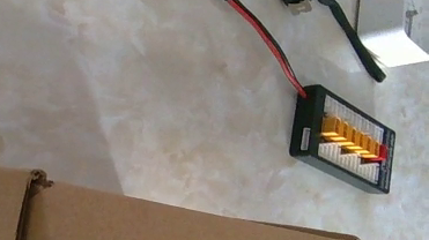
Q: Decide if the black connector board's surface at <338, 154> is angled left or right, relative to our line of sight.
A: right
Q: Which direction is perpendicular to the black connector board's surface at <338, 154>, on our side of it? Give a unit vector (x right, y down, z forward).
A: (0.74, -0.05, -0.67)
